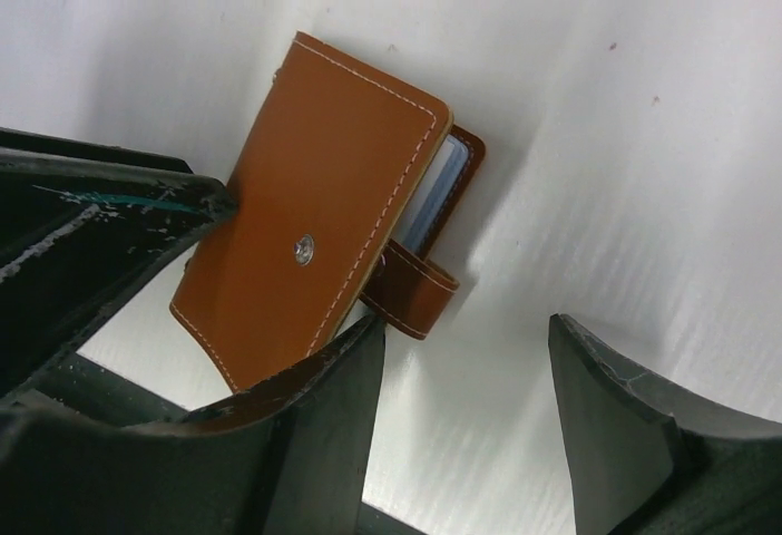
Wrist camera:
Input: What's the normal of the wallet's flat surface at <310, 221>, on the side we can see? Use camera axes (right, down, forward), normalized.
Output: (-0.68, -0.10, -0.73)
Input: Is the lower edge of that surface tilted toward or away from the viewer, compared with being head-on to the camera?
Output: Toward
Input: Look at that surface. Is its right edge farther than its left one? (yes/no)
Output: No
